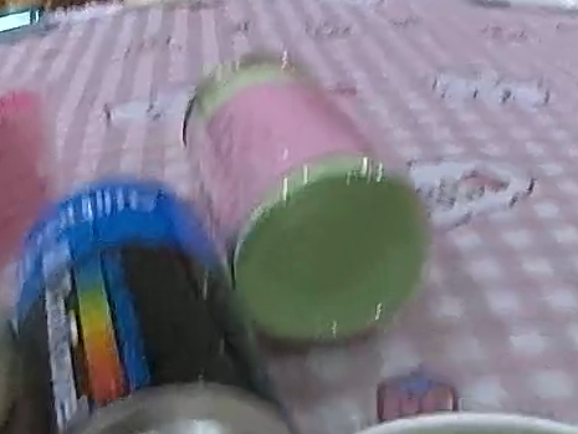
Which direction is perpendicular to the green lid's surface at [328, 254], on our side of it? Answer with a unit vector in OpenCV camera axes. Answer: (0.23, 0.39, -0.89)
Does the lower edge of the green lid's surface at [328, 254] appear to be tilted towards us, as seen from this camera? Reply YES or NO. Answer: NO
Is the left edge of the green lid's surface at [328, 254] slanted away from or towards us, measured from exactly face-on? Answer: towards us
